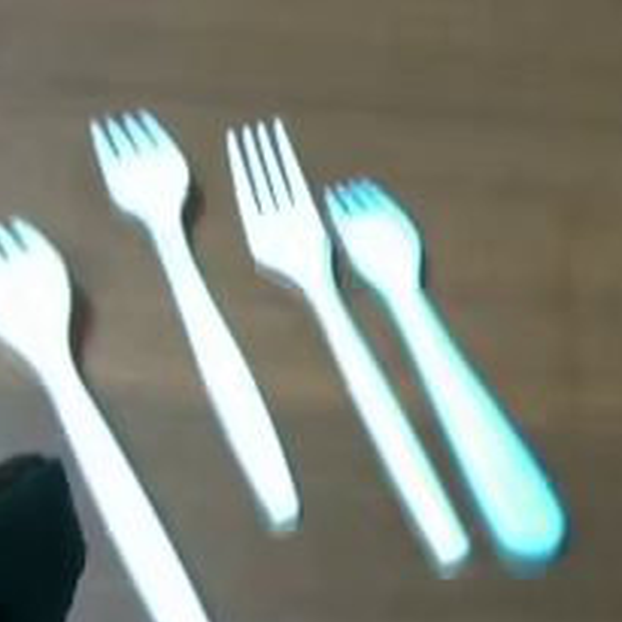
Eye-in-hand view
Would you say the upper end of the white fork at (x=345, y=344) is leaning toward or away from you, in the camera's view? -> away from me
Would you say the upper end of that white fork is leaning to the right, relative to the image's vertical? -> no
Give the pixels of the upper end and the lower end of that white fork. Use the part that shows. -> (x=236, y=129) and (x=459, y=566)
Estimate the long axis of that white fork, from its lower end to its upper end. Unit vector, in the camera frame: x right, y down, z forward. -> x=-0.39, y=-0.77, z=0.51
